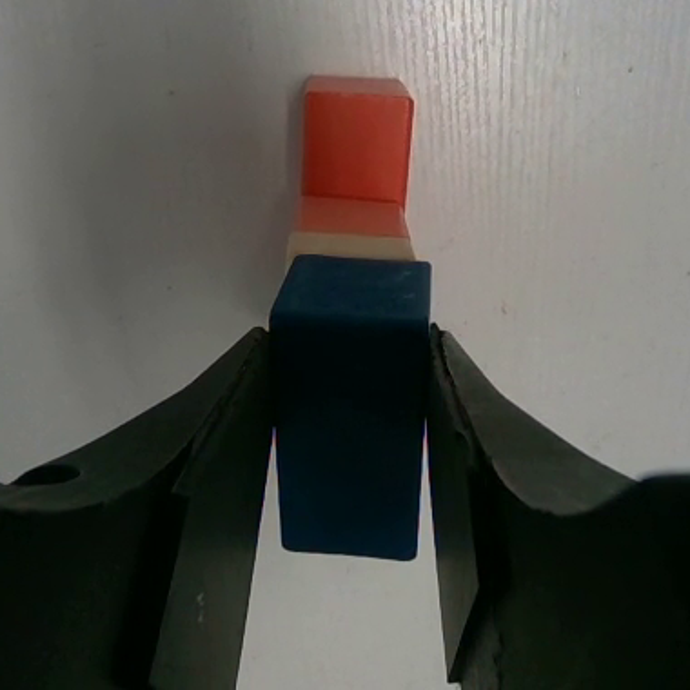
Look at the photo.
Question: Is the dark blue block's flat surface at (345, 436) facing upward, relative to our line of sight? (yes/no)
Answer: no

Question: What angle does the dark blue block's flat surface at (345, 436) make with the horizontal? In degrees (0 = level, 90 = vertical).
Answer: 8 degrees

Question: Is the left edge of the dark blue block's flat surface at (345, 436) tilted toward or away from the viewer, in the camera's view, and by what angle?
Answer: 7 degrees away from the viewer

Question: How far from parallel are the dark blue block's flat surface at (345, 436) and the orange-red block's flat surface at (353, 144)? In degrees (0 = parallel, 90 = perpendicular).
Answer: 6 degrees

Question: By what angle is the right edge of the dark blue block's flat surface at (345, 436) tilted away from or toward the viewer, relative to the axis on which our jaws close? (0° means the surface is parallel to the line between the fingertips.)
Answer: 3 degrees toward the viewer

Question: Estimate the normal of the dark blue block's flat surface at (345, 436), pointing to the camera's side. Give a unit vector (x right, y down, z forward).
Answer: x=-0.10, y=0.48, z=-0.87

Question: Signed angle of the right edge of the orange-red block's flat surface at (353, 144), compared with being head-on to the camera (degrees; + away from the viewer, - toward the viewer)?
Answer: 0

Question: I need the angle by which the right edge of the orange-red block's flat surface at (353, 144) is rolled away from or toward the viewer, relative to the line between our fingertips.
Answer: 3 degrees away from the viewer

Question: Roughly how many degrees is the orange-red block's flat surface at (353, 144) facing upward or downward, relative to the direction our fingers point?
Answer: 29 degrees upward

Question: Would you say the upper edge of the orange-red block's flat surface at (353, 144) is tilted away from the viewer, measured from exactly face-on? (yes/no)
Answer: no

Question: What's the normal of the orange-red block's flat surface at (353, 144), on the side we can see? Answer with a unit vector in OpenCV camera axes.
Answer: x=0.00, y=0.48, z=-0.88

